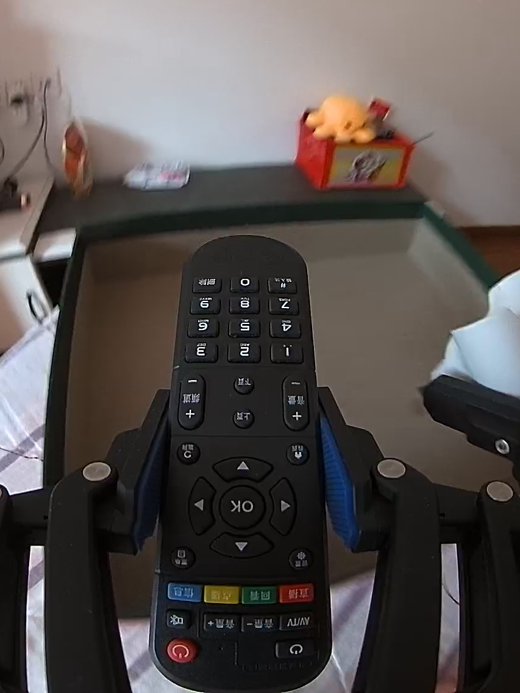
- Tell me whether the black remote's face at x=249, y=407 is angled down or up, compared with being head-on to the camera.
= up
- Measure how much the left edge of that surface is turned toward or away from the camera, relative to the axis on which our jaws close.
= 0 degrees
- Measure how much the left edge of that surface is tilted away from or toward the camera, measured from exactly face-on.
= toward by 3 degrees
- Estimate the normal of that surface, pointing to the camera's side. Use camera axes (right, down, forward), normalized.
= x=0.07, y=-0.52, z=-0.85
